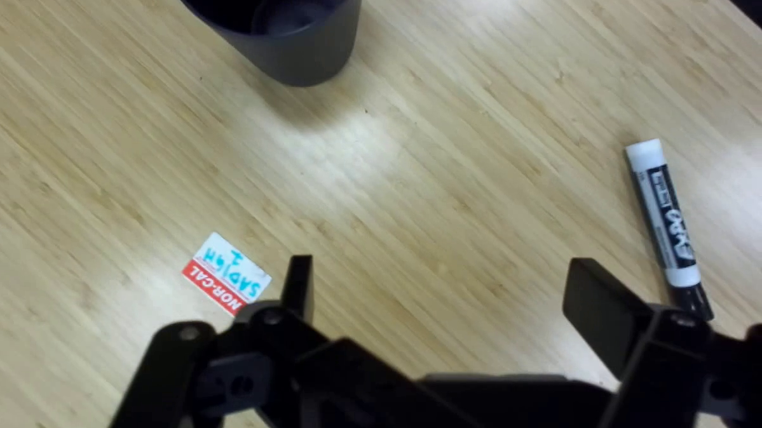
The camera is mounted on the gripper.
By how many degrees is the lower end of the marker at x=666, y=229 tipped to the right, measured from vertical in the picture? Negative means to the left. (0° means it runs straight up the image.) 17
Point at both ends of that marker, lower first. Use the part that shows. x=694, y=321 and x=640, y=142
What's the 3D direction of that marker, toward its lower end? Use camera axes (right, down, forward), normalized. x=0.30, y=0.95, z=0.04
